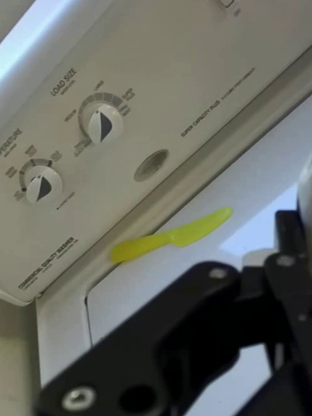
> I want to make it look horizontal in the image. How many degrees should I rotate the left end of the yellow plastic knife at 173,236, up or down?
turn it 18° up
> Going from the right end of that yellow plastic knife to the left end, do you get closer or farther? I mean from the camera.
farther
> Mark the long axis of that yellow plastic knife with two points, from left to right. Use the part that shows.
109,256 and 234,217
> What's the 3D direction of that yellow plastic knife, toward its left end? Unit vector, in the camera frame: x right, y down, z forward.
(-0.69, 0.26, 0.67)
